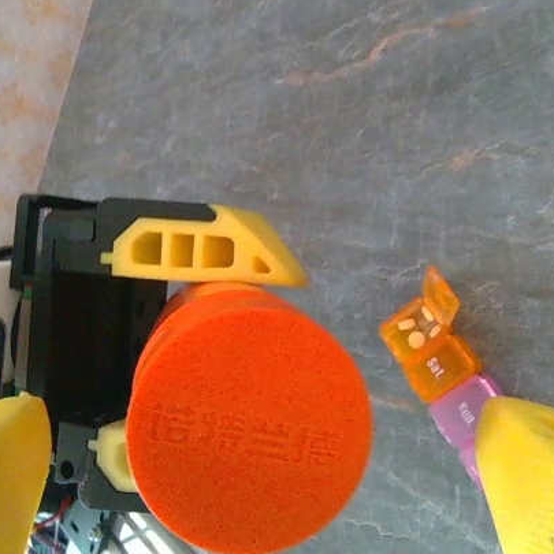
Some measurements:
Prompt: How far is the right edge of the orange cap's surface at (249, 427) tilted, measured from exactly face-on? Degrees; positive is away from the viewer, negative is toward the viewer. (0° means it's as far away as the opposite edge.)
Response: 6

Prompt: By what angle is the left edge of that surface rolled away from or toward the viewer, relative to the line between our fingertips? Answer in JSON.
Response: {"direction": "toward", "degrees": 7}

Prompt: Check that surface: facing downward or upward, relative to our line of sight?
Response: down

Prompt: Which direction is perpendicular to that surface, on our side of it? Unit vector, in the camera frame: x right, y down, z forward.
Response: [0.16, 0.08, -0.99]

